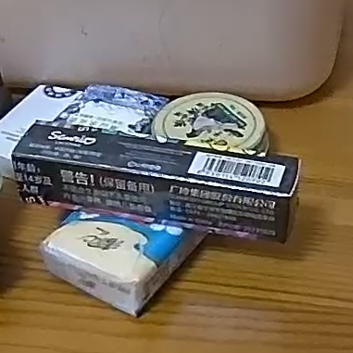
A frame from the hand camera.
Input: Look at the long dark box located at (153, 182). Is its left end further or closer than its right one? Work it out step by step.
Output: Ends: left (12, 159); right (294, 208)
Axis, right to left (right, down, forward): [-0.95, -0.16, 0.28]
Result: Further.
